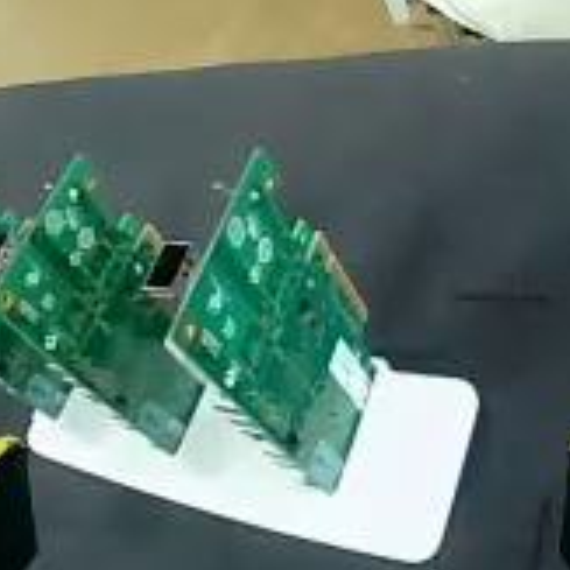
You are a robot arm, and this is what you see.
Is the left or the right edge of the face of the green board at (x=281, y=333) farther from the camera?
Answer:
right
